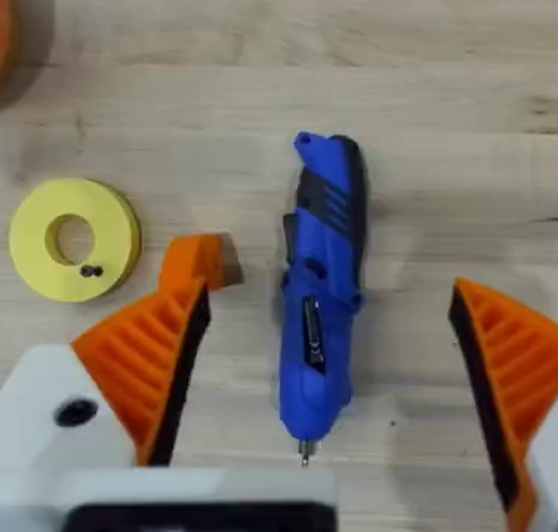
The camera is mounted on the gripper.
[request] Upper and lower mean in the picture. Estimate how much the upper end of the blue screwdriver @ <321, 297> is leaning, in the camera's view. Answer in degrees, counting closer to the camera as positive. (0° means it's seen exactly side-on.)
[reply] 3
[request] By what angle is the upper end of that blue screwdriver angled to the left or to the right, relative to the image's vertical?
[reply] Right by 6 degrees.
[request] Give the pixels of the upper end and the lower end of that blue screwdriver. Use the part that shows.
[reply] <338, 135> and <304, 466>
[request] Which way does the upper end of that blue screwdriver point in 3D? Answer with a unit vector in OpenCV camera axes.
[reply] x=0.10, y=-0.99, z=0.00
